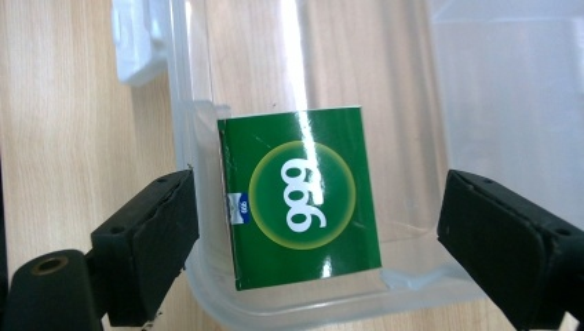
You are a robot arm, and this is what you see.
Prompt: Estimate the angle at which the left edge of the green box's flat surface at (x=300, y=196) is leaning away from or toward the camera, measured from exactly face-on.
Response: Toward the camera by 8 degrees.

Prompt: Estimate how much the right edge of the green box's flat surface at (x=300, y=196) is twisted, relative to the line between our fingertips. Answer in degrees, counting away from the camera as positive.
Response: 6

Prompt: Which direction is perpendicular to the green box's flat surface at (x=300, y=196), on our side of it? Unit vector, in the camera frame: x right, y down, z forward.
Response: [0.11, -0.07, -0.99]

